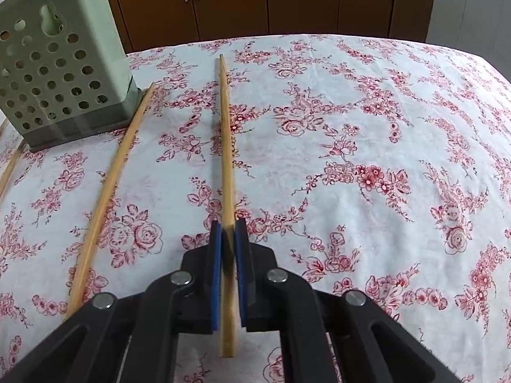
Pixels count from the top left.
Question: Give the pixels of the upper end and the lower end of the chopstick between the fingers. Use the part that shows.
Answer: (224,54) and (231,357)

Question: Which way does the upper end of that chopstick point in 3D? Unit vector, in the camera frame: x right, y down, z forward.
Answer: x=-0.09, y=-0.83, z=0.56

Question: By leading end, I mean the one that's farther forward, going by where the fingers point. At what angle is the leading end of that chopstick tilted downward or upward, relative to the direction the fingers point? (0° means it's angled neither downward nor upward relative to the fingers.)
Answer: Up by 35°

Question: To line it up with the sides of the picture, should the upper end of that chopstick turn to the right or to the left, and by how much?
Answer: Turn it right by 1°

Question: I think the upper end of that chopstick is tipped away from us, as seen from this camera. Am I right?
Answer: Yep

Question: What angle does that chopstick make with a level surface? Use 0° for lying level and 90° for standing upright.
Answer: 0°

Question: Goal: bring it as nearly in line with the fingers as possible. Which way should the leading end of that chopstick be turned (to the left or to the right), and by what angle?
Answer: Turn it right by 2°

